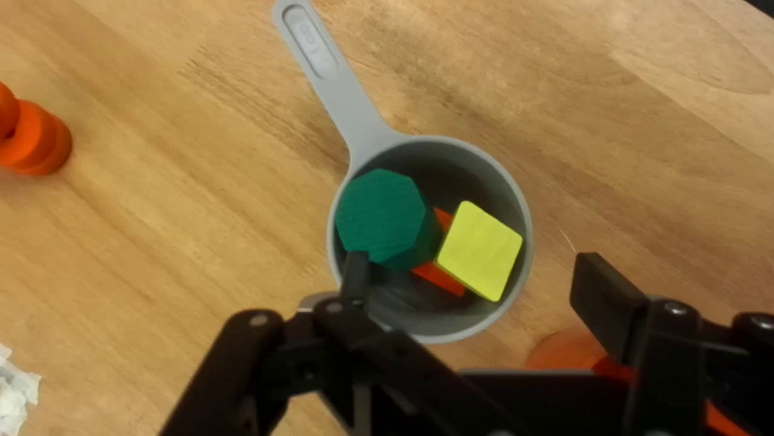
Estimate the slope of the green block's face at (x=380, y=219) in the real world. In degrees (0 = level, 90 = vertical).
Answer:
15 deg.
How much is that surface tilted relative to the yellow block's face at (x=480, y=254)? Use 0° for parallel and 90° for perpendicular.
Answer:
13 deg.
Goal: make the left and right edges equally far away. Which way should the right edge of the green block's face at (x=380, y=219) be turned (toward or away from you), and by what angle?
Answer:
Turn it away from me by 18 deg.
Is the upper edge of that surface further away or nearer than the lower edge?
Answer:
Further away.
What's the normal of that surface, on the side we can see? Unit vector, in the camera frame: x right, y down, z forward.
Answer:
[-0.29, -0.16, -0.94]
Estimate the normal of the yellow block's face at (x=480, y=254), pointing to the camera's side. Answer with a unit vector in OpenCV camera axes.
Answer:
[-0.09, -0.09, -0.99]
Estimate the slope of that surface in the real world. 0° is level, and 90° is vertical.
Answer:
3 deg.
